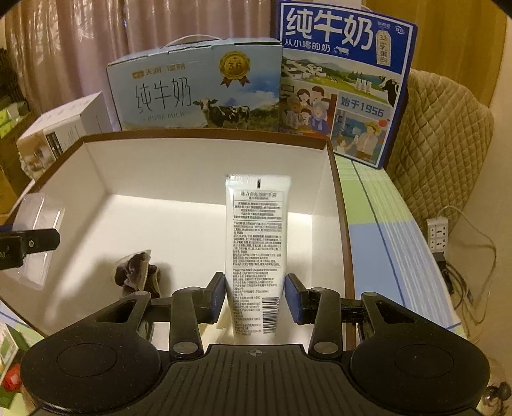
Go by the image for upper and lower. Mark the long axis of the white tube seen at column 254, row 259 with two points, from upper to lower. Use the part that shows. column 253, row 174 and column 254, row 344
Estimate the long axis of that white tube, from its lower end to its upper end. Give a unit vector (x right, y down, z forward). (0.00, -0.98, 0.20)
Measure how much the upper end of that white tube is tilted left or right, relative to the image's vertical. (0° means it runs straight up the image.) 0°
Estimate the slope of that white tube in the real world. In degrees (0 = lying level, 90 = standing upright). 34°
